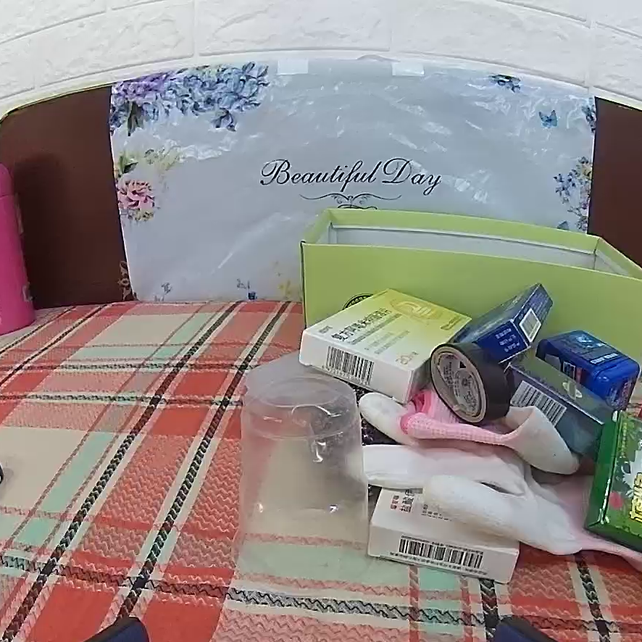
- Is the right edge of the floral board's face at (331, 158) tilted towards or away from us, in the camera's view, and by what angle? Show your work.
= Normal (right, down, forward): x=-0.10, y=0.33, z=-0.94
Result: towards us by 5 deg
